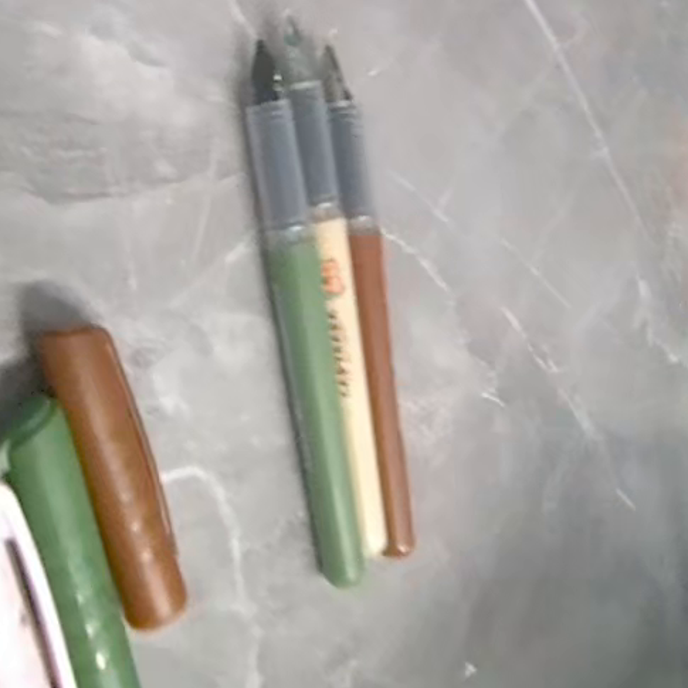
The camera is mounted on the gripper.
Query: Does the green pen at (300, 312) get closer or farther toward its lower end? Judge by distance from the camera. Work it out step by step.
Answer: Ends: lower (346, 587); upper (255, 45)
Axis, upper to lower (right, down, forward): (0.16, 0.96, 0.24)
Result: farther
